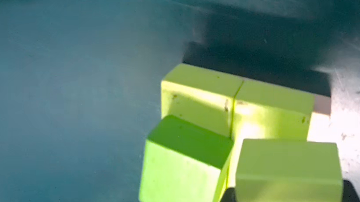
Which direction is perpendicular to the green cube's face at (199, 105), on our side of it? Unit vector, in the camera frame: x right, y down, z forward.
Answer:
x=-0.46, y=0.41, z=-0.79
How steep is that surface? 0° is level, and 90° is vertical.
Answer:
6 degrees.
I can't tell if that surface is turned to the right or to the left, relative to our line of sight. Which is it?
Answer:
Left.
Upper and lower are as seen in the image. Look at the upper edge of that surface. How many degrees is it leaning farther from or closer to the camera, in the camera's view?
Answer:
Closer by 28 degrees.
